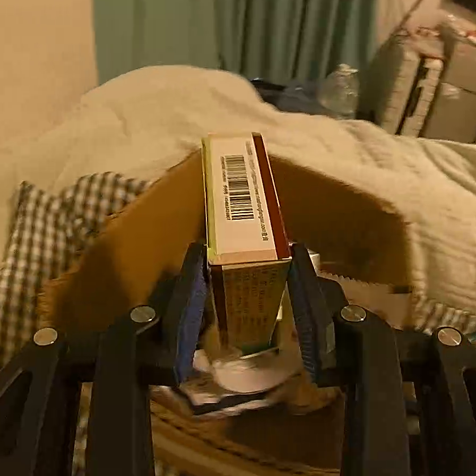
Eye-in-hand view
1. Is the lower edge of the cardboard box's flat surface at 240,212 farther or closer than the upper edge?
Closer.
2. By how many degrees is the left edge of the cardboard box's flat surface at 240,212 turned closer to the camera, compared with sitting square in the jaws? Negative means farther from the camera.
0
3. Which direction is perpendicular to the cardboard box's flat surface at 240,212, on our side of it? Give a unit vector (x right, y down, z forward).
x=-0.01, y=-0.51, z=-0.86
